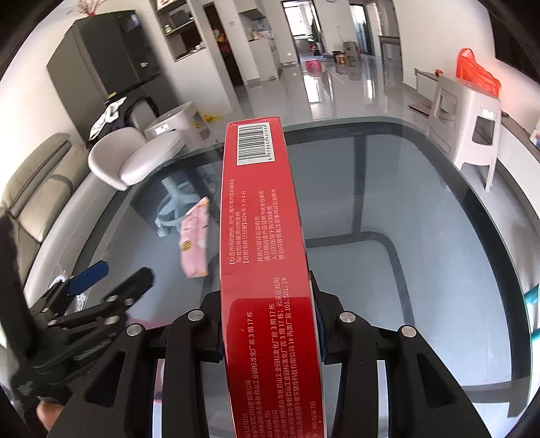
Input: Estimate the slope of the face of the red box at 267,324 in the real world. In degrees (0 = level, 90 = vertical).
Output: 16 degrees.
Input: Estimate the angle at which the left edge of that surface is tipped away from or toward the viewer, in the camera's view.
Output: Away by 3 degrees.
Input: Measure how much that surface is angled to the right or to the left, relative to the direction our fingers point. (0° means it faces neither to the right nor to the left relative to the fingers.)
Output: Left by 3 degrees.
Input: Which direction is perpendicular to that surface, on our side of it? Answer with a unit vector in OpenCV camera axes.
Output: (-0.03, -0.54, -0.84)
